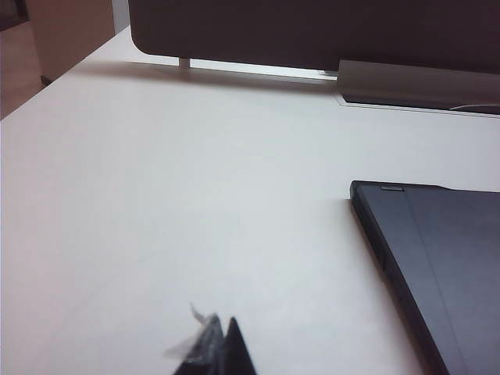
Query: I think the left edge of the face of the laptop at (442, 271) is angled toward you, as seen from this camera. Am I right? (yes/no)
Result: yes
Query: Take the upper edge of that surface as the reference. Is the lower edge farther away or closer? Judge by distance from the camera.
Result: closer
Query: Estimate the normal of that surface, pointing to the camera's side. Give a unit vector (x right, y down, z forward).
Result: [0.08, -0.82, -0.57]
